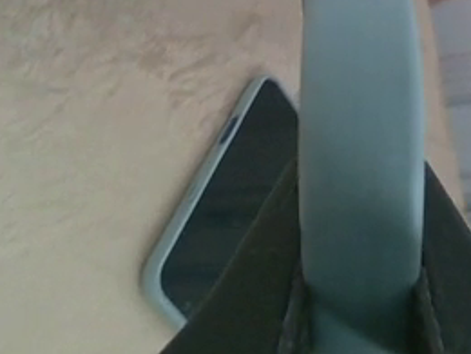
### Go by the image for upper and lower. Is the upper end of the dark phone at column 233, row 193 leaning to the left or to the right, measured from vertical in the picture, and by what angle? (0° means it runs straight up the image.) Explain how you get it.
Ends: upper column 290, row 90; lower column 169, row 308
Result: 29° right

